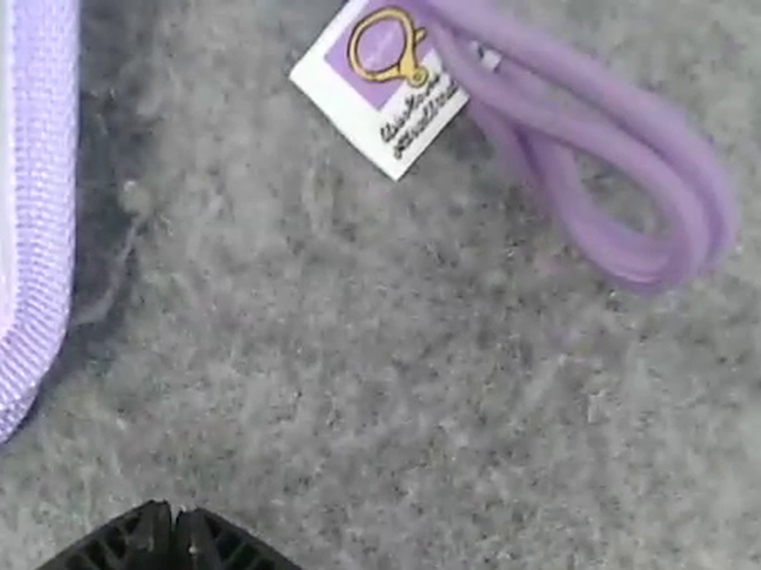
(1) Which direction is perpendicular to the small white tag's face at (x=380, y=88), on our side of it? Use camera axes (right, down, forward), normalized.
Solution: (0.27, -0.24, -0.93)
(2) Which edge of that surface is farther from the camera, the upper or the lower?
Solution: Upper.
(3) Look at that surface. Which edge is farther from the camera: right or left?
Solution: Right.
